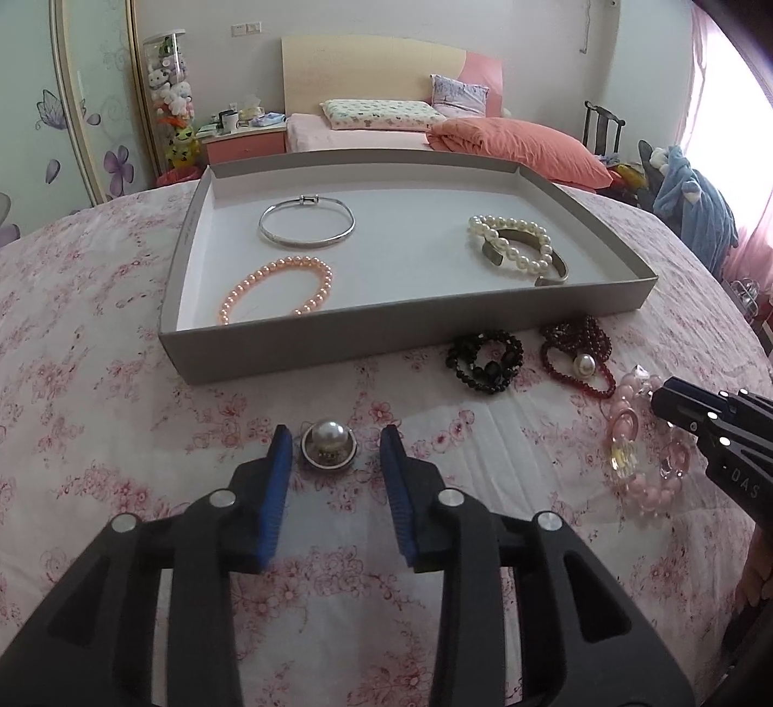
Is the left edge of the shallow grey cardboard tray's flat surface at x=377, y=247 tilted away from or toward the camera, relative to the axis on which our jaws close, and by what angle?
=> 0 deg
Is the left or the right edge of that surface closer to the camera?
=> the left edge
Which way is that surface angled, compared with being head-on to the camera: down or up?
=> up
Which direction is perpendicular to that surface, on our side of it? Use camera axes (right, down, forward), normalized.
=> [0.13, -0.62, -0.77]
